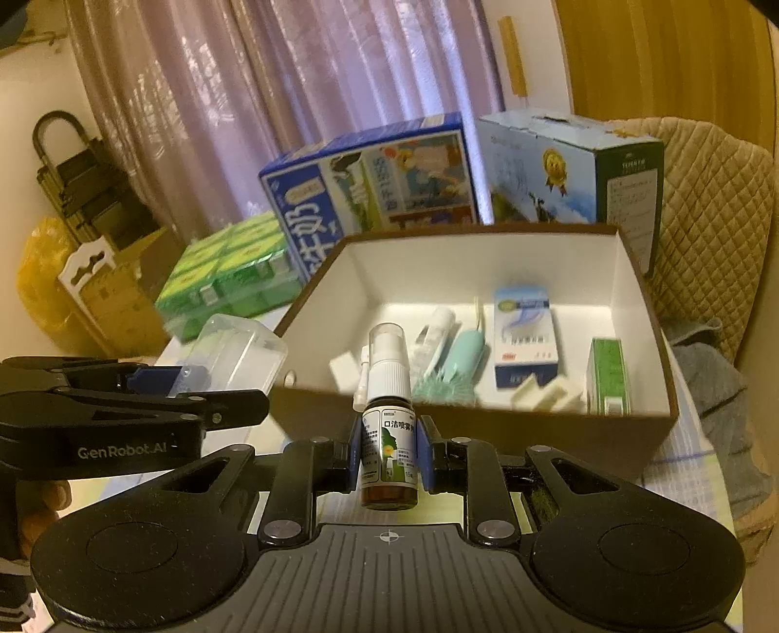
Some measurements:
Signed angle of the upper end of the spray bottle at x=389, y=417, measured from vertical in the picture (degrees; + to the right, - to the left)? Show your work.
Ends: upper x=388, y=323; lower x=390, y=510
Result: -1
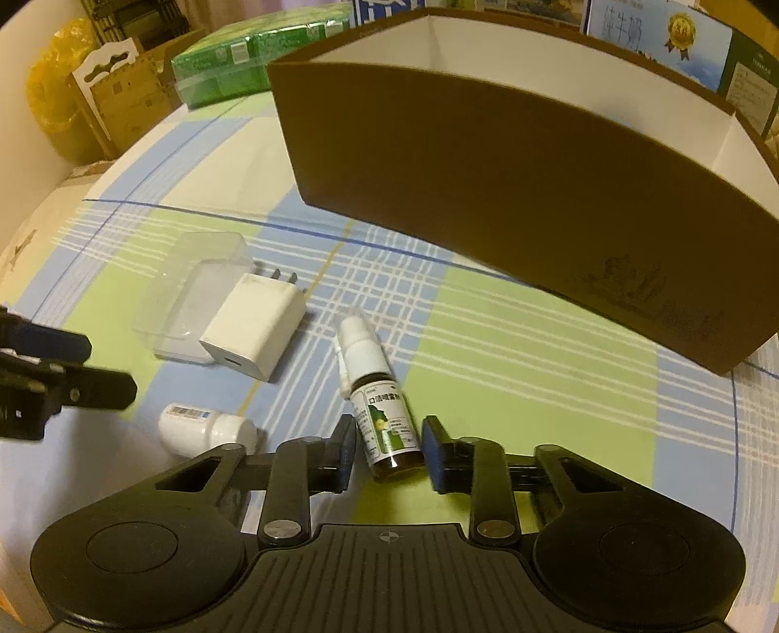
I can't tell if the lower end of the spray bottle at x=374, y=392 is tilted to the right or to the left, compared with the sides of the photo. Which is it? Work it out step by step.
Ends: lower x=404, y=473; upper x=345, y=310
Result: right
